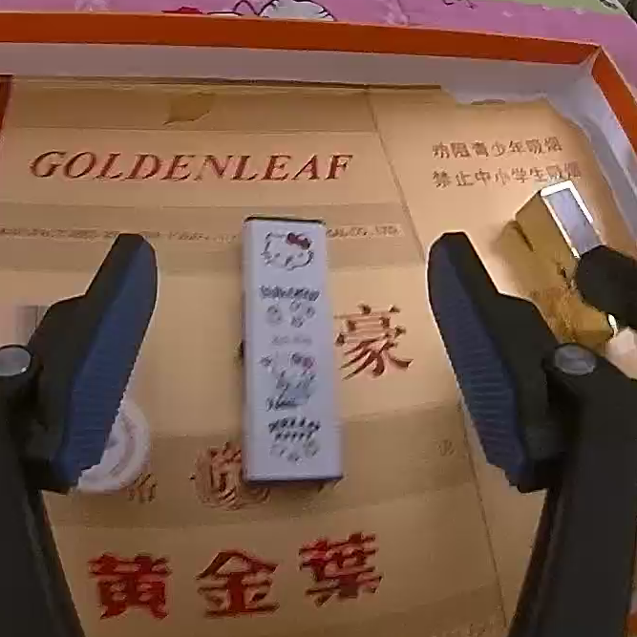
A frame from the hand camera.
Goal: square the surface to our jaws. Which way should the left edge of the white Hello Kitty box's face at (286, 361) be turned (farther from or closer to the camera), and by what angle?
Turn it 12 degrees farther from the camera.

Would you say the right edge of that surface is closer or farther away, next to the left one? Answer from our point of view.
Farther away.

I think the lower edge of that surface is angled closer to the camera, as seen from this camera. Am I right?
Yes.

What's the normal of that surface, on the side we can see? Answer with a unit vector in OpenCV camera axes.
x=0.25, y=-0.33, z=-0.91

